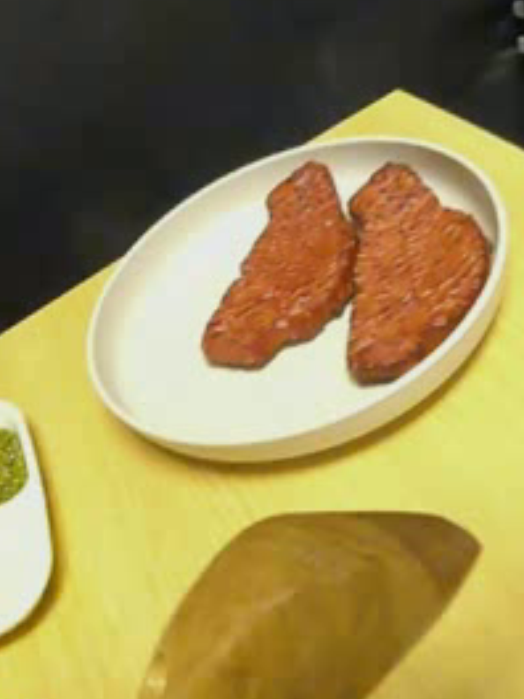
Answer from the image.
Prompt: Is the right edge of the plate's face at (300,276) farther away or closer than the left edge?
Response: closer

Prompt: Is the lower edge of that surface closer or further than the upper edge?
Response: closer

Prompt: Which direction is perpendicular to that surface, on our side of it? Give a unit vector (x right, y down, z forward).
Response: x=-0.49, y=-0.58, z=-0.65

